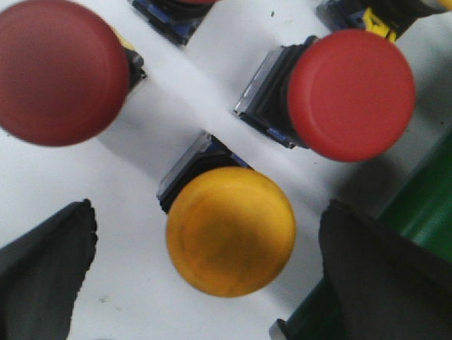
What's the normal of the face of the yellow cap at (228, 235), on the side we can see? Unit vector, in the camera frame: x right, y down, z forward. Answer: x=0.18, y=0.17, z=-0.97
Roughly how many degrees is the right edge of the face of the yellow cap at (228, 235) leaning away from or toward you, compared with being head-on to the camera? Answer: 11 degrees away
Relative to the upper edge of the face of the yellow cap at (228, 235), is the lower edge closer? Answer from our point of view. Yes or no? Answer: no
